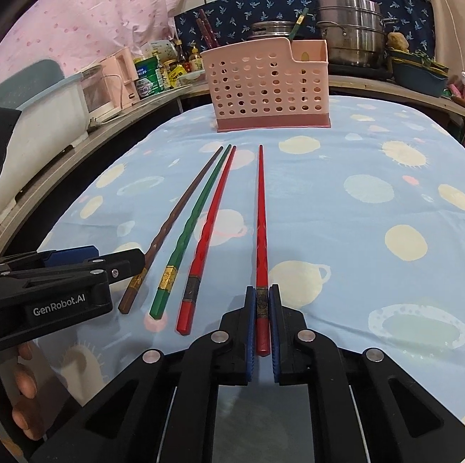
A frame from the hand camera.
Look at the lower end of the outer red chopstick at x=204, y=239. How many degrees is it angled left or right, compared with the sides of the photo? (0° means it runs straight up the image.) 16° left
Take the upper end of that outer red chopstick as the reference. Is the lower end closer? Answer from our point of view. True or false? True
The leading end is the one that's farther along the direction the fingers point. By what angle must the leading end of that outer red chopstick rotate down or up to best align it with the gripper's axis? Turn it 33° down
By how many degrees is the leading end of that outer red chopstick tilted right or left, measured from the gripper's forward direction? 2° right
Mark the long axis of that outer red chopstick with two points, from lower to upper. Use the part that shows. x=182, y=334 and x=235, y=146
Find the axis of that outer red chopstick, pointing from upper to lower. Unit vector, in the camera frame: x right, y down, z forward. [-0.13, 0.71, -0.69]
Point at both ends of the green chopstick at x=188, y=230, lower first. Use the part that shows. x=154, y=319 and x=230, y=144
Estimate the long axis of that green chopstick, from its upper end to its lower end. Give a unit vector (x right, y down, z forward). [-0.19, 0.72, -0.67]
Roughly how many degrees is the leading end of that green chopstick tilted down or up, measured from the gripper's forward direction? 33° up
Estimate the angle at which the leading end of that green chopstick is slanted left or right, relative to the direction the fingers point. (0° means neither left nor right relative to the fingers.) 7° right
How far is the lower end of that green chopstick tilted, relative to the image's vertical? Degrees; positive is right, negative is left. -24
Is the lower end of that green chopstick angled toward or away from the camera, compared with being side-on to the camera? Toward the camera
